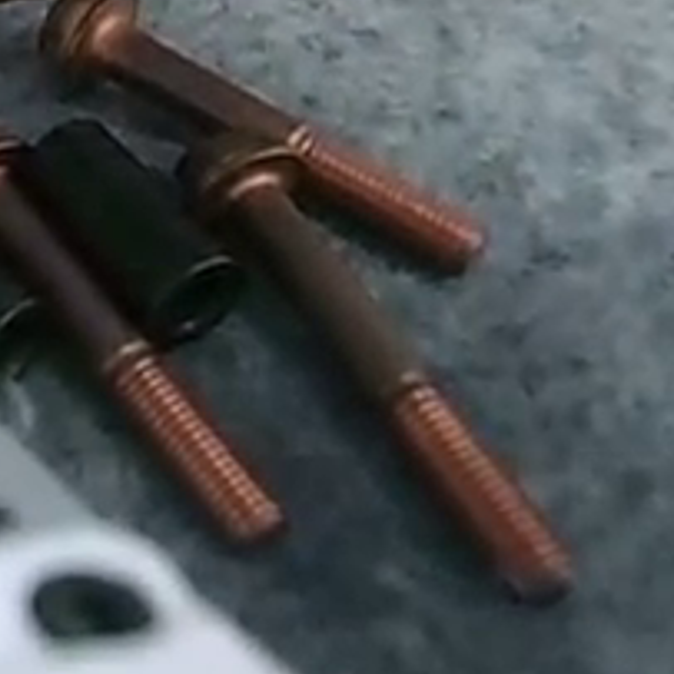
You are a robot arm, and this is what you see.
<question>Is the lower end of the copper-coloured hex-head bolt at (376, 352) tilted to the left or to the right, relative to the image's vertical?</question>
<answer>Right.</answer>
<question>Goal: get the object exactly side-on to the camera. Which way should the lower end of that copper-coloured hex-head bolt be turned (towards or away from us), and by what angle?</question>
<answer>Turn it away from us by 23 deg.</answer>
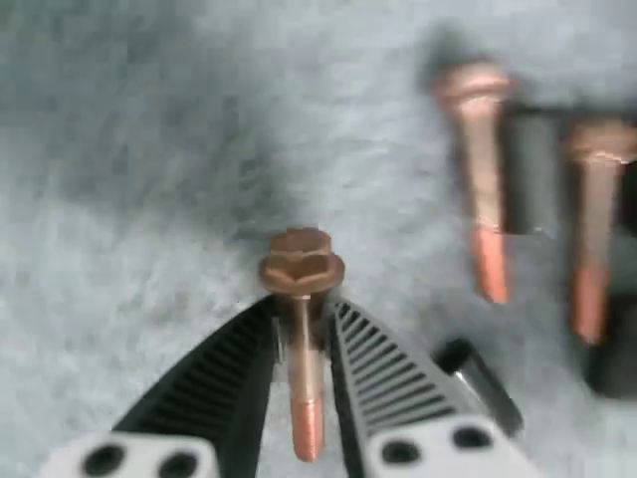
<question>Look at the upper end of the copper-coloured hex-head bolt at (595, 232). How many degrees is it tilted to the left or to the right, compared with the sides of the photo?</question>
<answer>Right by 5 deg.</answer>
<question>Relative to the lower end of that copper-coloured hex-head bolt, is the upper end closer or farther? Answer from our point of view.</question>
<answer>Closer.</answer>
